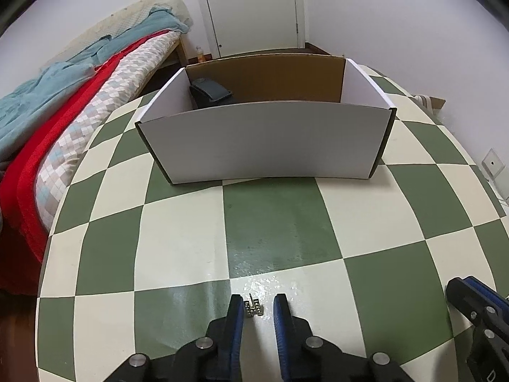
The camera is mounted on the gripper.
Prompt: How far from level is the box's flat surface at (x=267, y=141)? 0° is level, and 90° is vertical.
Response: 90 deg

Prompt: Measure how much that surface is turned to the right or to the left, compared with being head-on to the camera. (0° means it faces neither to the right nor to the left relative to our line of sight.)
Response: to the left by 1 deg

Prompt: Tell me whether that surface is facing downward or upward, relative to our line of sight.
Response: downward

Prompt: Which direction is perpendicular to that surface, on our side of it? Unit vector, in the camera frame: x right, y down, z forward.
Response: (-0.05, 0.77, -0.63)

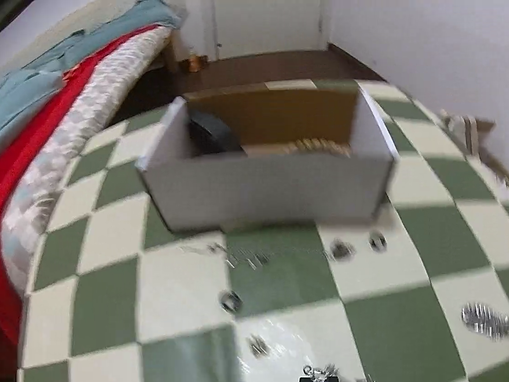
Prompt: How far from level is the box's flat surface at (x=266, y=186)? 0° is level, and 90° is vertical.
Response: 90 deg

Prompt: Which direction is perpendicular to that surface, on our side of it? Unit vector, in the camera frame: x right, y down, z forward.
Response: (-0.04, 0.68, -0.73)

